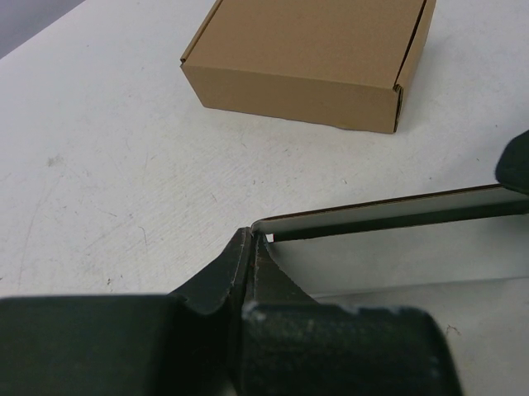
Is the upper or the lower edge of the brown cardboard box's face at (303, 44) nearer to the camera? Lower
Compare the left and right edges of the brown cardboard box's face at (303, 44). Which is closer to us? Right
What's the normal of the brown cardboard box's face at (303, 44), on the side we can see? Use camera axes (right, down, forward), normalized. [-0.27, -0.40, -0.88]
